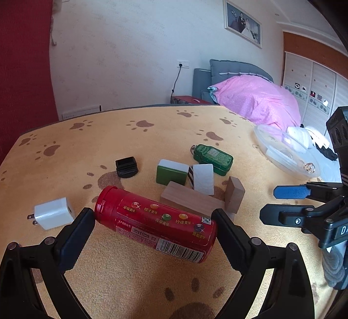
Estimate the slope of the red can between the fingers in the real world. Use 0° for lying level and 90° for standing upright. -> 1°
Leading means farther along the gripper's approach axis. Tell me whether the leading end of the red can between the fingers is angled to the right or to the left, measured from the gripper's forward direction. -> Left
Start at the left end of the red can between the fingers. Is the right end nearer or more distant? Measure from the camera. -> Nearer
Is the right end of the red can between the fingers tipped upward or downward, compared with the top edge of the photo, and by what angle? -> 23° down
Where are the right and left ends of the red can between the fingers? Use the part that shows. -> [212, 246] and [97, 198]
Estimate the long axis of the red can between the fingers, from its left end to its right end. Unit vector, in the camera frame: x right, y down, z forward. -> x=0.94, y=0.30, z=-0.17
